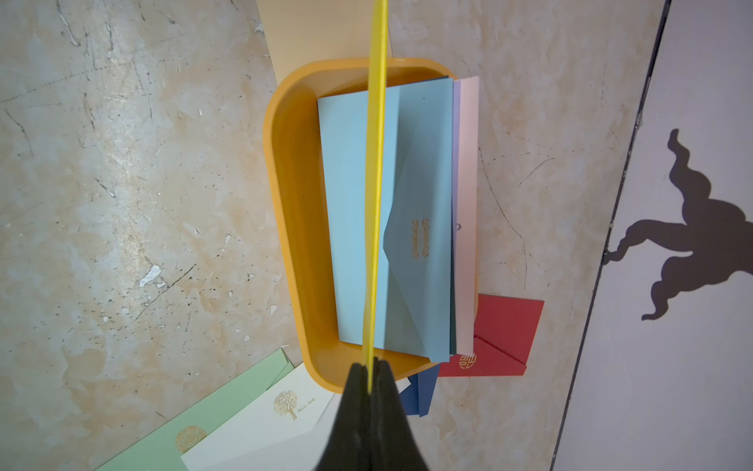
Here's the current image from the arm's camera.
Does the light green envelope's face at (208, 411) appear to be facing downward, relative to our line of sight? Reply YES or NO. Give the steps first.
Normal (right, down, forward): (0.34, 0.23, -0.91)
Result: YES
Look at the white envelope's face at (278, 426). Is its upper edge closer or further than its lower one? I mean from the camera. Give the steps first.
Normal (right, down, forward): (0.33, 0.24, -0.91)
Result: closer
